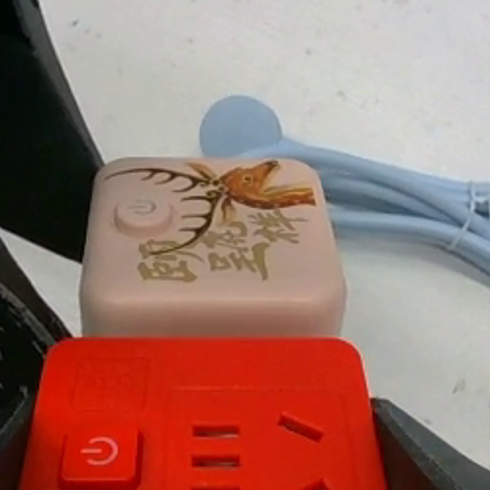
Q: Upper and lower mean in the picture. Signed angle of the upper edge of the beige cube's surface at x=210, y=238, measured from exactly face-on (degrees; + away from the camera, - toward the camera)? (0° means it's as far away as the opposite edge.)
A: 49
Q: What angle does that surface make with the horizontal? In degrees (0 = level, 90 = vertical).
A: 23 deg.
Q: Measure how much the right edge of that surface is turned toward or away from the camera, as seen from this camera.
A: Away by 2 deg.
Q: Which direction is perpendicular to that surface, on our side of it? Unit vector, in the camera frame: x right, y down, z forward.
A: [0.06, -0.75, -0.66]
